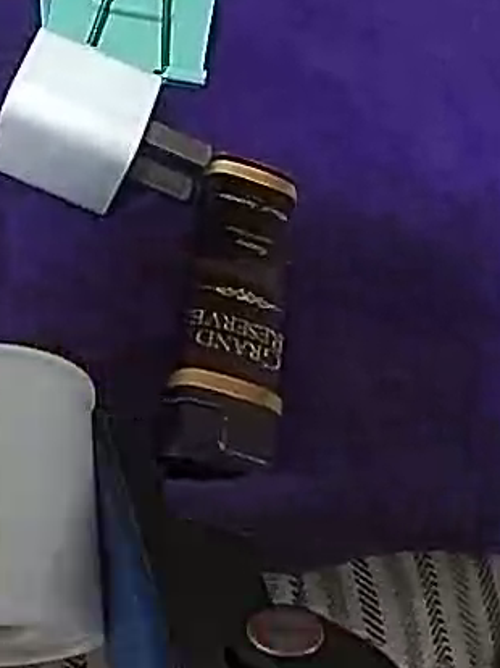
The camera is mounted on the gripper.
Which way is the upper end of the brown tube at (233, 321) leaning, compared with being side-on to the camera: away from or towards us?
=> away
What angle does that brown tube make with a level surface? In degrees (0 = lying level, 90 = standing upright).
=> 2 deg
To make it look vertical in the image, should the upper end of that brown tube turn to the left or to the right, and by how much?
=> turn it left by 7 deg
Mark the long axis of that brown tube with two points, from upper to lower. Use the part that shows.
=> (250, 158) and (211, 483)
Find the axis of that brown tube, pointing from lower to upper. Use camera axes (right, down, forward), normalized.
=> x=0.08, y=-0.83, z=0.56
